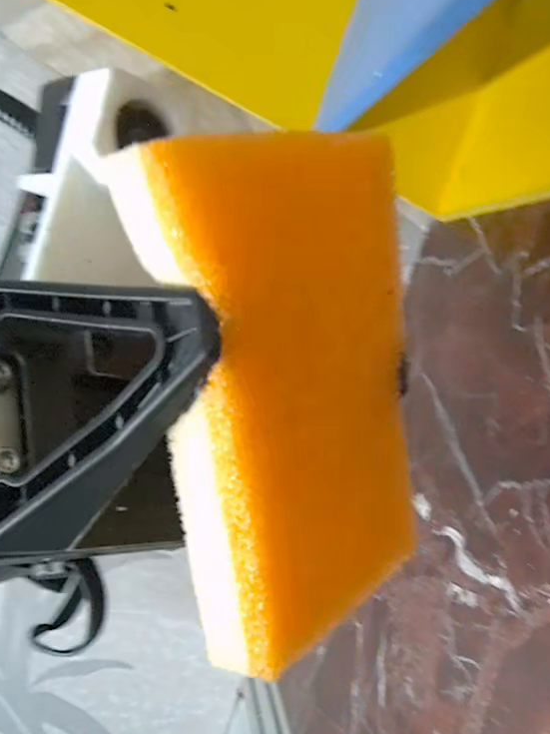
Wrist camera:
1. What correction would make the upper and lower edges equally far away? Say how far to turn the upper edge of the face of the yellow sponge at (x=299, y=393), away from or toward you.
Turn it away from me by 3 degrees.
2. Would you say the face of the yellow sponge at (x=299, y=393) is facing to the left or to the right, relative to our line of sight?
Right.
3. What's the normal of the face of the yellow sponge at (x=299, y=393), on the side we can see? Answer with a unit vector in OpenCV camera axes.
x=0.61, y=0.02, z=-0.79
